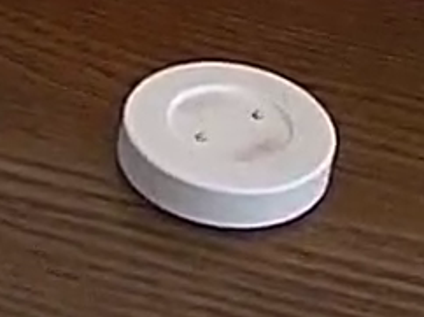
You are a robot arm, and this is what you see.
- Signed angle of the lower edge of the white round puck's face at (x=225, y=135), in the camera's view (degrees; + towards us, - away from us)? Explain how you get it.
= Normal (right, down, forward): [0.12, -0.77, -0.62]
Result: 52
